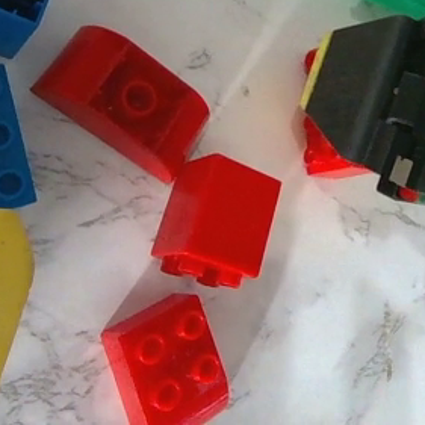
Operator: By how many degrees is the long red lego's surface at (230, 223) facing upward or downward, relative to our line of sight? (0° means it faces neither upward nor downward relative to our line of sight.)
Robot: up by 4°
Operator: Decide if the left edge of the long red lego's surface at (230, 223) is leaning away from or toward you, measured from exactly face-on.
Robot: toward
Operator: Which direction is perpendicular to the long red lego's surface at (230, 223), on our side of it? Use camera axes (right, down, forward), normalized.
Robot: x=0.45, y=-0.07, z=-0.89
